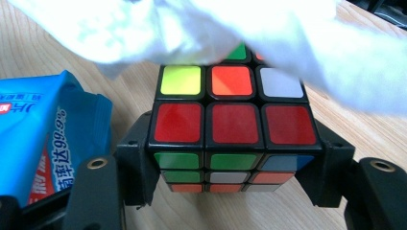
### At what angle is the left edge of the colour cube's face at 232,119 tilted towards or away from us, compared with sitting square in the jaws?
0°.

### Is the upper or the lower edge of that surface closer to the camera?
The lower edge.

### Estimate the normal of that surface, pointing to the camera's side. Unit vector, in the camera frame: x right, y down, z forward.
(0.02, -0.52, -0.85)

